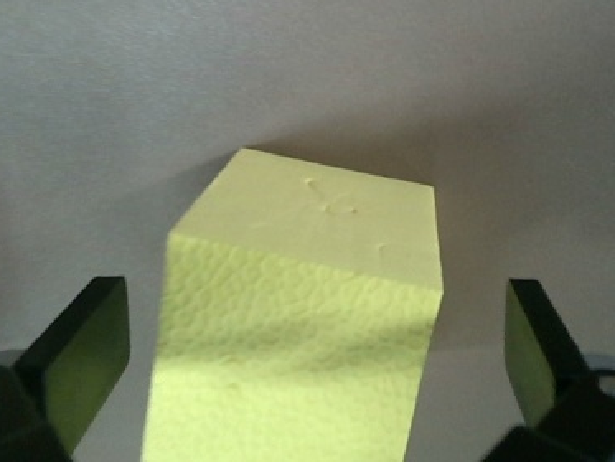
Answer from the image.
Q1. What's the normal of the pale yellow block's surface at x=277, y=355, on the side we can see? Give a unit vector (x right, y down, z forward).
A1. [-0.14, 0.39, -0.91]

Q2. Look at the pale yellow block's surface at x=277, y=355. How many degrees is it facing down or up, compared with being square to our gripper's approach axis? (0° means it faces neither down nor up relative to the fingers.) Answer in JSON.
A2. {"direction": "down", "degrees": 4}

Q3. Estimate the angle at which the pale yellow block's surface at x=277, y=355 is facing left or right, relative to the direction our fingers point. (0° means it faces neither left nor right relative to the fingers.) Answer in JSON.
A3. {"direction": "left", "degrees": 4}

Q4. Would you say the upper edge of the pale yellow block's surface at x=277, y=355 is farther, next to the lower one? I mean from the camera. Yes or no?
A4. no

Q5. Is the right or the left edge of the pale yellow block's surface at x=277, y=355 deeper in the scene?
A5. the left edge

